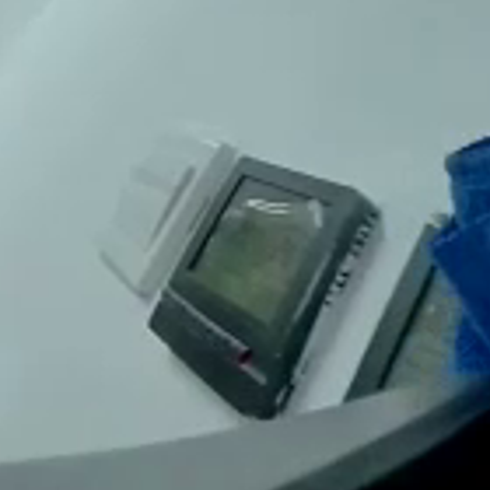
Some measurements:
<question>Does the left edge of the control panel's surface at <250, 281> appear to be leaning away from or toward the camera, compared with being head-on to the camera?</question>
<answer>Away.</answer>
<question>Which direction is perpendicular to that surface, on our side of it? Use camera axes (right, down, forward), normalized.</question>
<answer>[-0.73, -0.40, -0.55]</answer>
